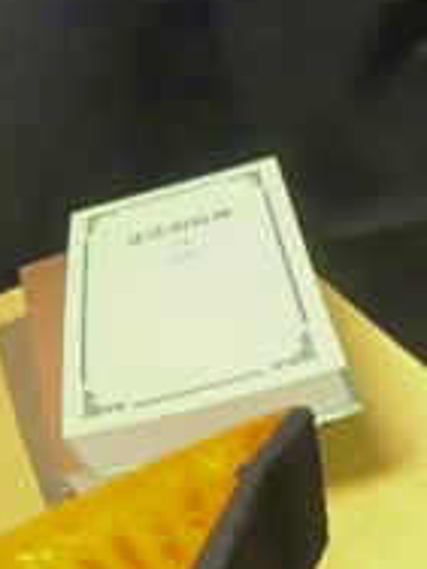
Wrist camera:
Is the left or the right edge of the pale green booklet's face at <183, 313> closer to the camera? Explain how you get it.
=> Normal (right, down, forward): [-0.38, -0.70, -0.61]
Result: The right edge
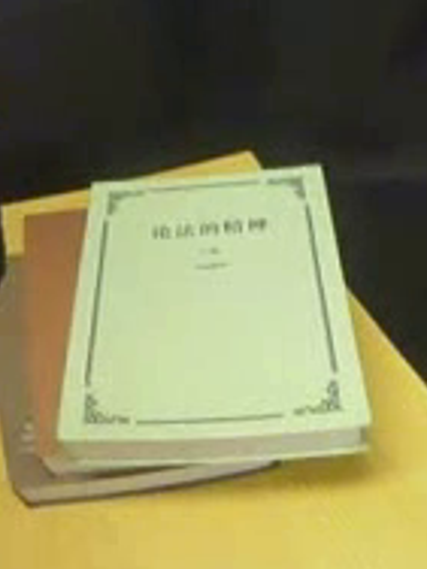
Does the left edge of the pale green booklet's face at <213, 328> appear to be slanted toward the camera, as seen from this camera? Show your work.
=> Normal (right, down, forward): [-0.20, -0.59, -0.79]
Result: Nope
